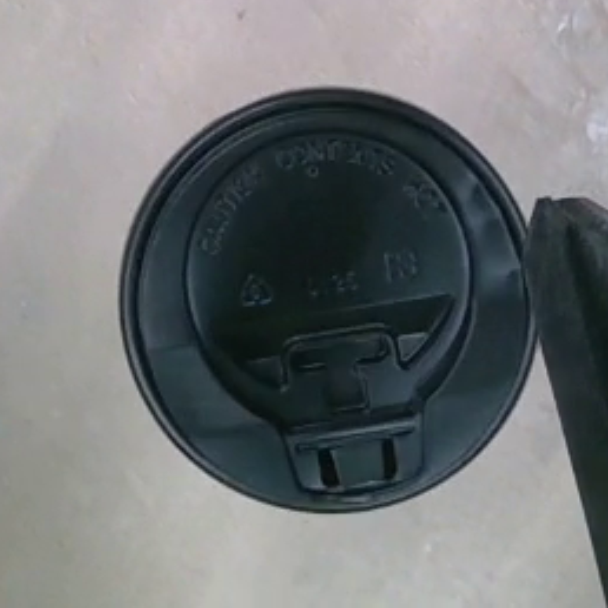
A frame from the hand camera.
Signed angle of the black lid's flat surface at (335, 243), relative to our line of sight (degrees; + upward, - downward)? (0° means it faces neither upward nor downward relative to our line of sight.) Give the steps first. Normal (right, down, forward): x=0.04, y=0.12, z=-0.99
Result: -4
